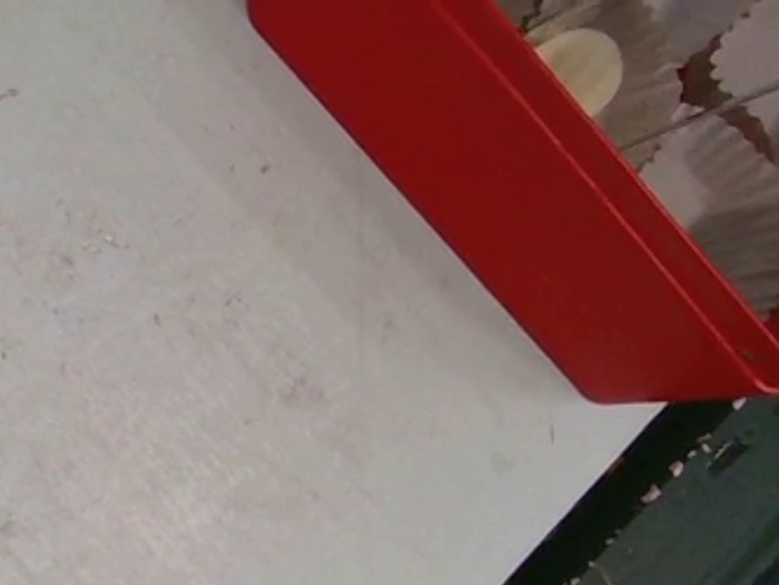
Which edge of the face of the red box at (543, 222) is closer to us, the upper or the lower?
Upper

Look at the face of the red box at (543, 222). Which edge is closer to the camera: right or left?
Right

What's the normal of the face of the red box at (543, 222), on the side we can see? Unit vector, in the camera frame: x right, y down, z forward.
x=-0.50, y=0.69, z=-0.52

